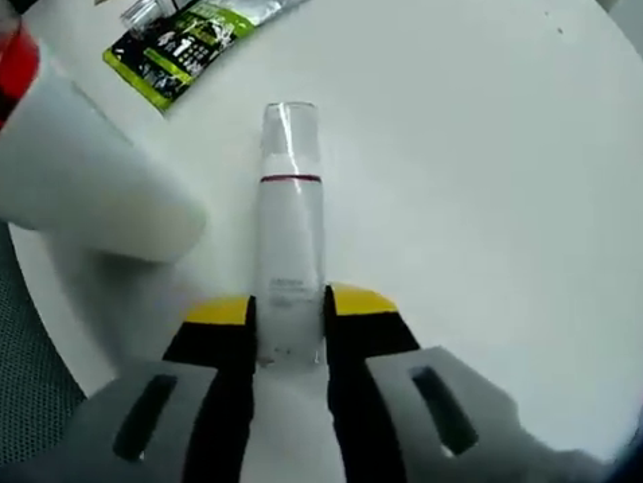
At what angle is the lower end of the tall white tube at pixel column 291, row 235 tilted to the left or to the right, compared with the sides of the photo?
0°
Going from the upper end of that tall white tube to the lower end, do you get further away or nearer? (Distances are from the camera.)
nearer
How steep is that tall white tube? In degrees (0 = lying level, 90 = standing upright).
1°
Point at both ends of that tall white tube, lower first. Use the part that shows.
column 291, row 366 and column 292, row 102
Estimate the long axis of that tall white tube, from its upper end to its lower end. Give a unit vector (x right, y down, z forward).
[0.02, 0.99, -0.13]
